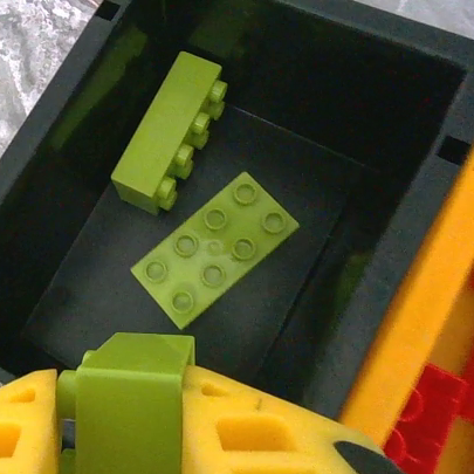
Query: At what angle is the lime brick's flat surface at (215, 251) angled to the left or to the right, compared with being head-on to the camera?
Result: 3 degrees right
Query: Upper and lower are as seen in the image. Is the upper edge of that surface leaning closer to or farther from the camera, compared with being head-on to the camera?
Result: farther
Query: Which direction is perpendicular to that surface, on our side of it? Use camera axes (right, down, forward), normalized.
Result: (0.09, -0.19, -0.98)
